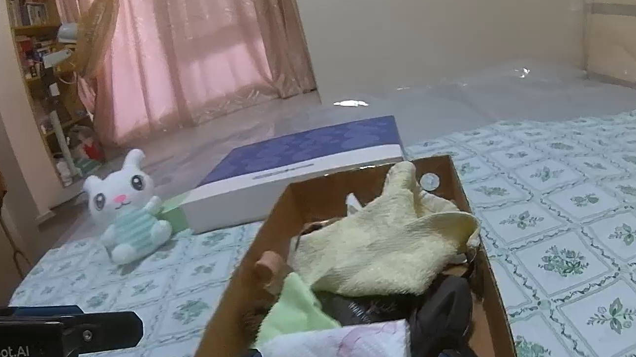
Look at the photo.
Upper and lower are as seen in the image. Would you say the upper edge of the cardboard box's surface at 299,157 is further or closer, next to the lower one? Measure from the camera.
further
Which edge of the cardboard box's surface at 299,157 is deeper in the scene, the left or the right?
left
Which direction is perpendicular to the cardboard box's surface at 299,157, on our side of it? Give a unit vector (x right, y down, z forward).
x=-0.25, y=-0.90, z=-0.35
